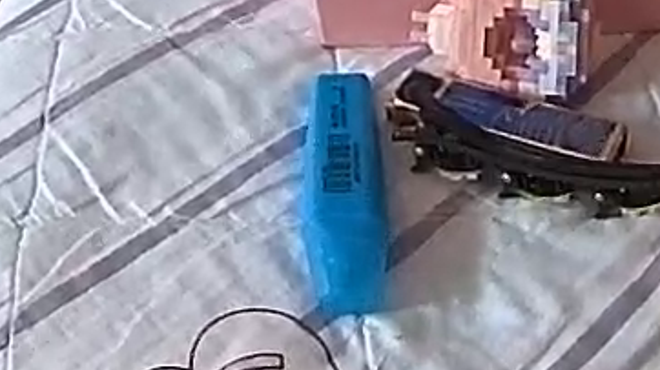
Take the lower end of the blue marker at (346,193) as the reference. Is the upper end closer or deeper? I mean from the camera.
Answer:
Deeper.
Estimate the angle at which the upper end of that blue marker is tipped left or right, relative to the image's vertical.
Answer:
1 deg left.
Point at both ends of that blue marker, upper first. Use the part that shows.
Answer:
(344,71) and (348,314)
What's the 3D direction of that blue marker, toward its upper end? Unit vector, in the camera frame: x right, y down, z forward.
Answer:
x=0.01, y=-0.73, z=0.69
